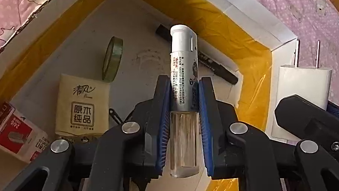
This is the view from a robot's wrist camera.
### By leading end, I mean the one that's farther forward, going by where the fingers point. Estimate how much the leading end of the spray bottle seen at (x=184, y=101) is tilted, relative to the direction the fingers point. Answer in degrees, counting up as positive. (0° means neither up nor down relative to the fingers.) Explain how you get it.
Ends: upper (x=184, y=25); lower (x=184, y=177)
Axis, lower to upper (right, down, forward): (0.01, -1.00, 0.08)
Fingers: (0.04, -0.55, 0.84)
Result: 52

